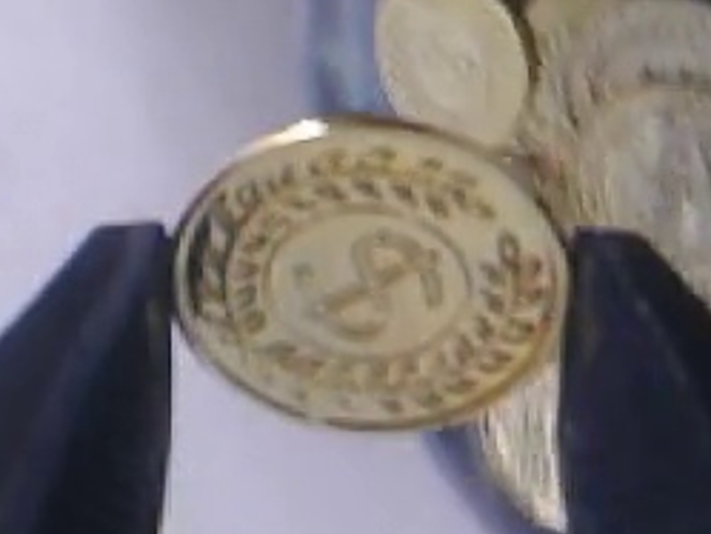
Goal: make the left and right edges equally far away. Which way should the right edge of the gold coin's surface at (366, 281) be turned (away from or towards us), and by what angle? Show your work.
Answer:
Normal (right, down, forward): (-0.04, 0.66, -0.75)
Result: turn it 2° away from us
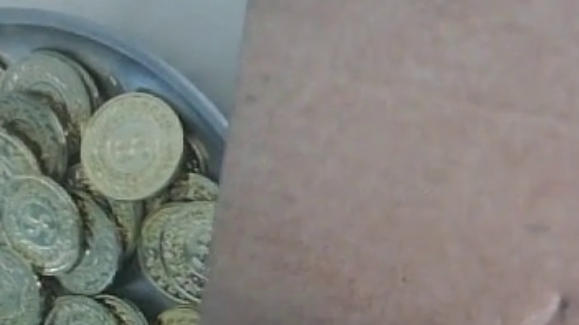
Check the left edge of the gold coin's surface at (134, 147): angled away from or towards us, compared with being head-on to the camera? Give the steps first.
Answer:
Normal (right, down, forward): (-0.45, -0.16, -0.88)
Result: away
